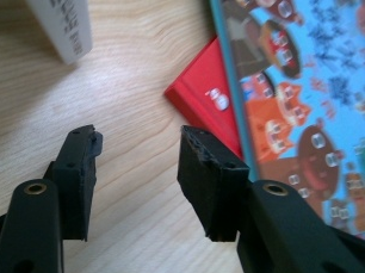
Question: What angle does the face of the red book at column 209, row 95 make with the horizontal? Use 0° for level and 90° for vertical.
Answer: 3°

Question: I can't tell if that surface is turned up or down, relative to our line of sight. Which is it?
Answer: Up

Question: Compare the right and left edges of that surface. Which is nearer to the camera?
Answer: Left

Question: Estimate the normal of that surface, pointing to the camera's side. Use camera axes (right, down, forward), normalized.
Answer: [0.59, -0.26, -0.76]

